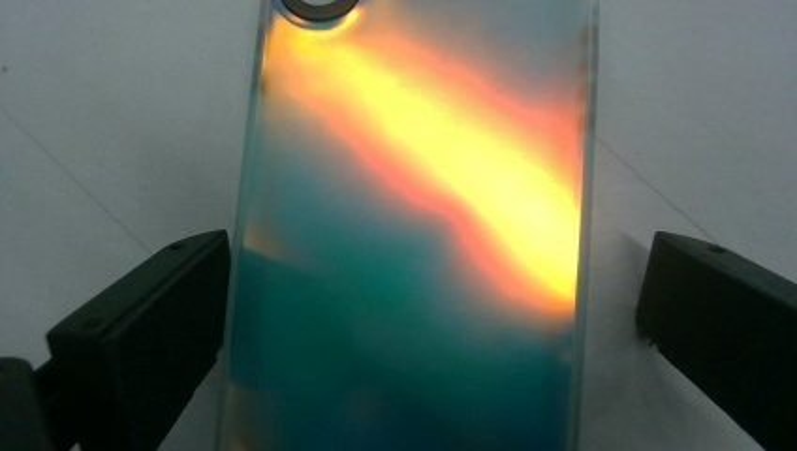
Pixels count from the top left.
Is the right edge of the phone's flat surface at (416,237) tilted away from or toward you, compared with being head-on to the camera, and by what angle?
Away by 2°

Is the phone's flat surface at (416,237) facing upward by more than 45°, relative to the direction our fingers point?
No

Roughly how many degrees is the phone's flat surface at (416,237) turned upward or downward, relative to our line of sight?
Up by 3°

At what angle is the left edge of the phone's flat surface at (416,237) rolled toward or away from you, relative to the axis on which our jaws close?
Away by 1°

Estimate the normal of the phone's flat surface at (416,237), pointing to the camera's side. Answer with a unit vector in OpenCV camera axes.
[0.00, -0.09, -1.00]

